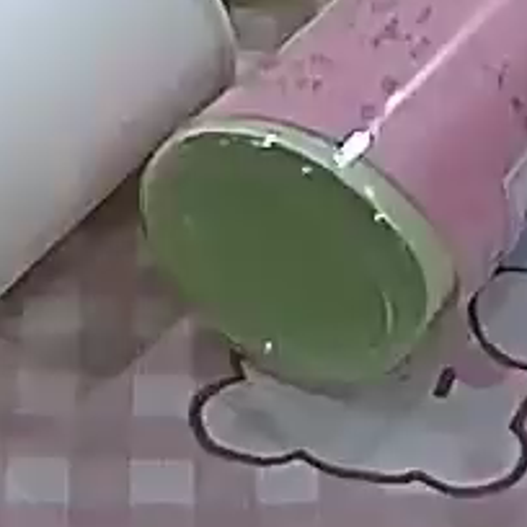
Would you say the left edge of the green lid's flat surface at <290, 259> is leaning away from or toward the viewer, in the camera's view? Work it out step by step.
Normal (right, down, forward): x=-0.48, y=0.57, z=-0.67
Result: away
